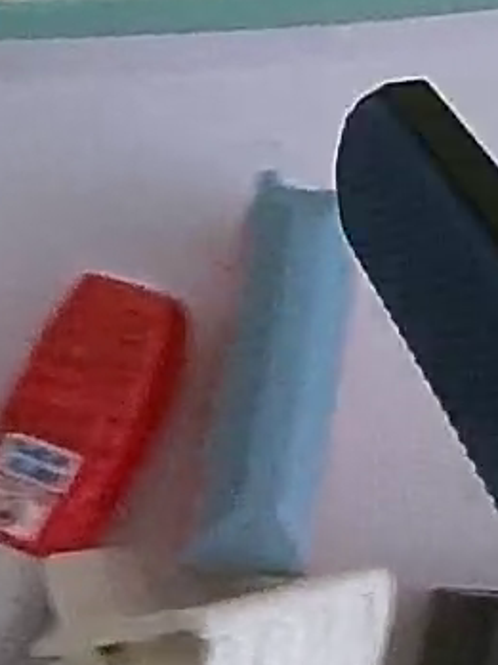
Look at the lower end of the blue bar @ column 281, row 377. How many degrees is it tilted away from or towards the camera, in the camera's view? 11° towards the camera
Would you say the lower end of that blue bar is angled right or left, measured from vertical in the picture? left
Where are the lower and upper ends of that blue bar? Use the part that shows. column 242, row 575 and column 308, row 175
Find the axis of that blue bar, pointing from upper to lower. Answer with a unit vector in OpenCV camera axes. [-0.12, 0.97, -0.22]
